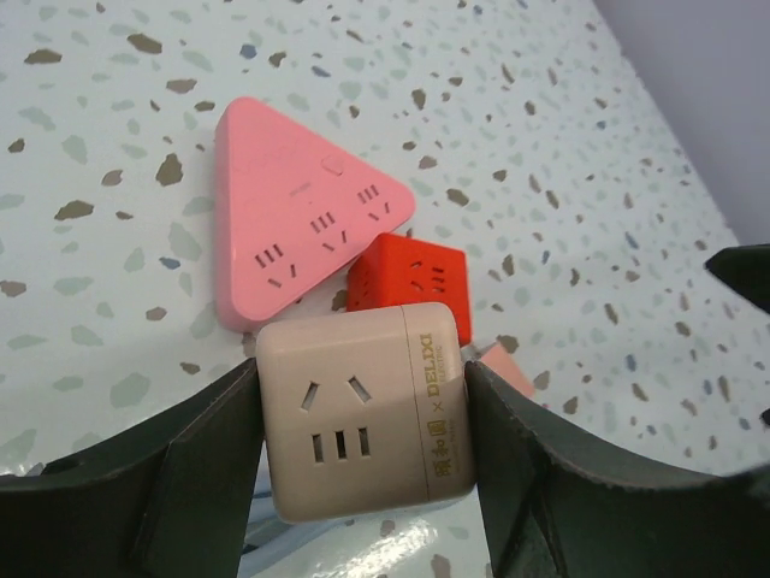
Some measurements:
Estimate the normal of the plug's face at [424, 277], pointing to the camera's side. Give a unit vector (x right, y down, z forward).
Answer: x=0.41, y=-0.38, z=-0.83
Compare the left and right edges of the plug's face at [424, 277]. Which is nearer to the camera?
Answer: The left edge.
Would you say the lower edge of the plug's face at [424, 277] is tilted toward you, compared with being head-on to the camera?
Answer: Yep.
